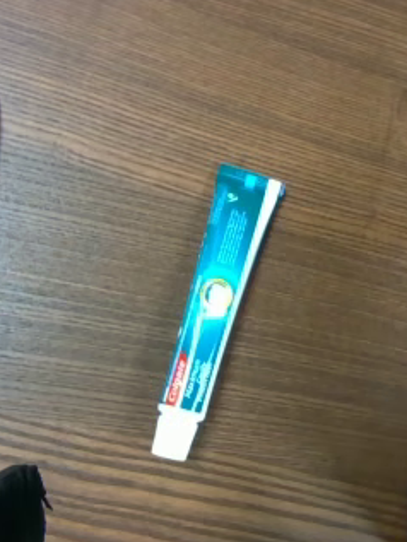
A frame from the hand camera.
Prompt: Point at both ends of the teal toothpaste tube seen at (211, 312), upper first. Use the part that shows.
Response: (254, 173) and (166, 458)

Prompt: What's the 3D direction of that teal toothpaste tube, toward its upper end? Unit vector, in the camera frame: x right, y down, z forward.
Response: [0.29, -0.92, 0.26]

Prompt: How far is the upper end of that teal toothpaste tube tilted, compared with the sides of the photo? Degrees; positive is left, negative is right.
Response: -17

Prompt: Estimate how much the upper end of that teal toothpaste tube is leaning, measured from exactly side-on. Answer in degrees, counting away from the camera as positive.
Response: 12

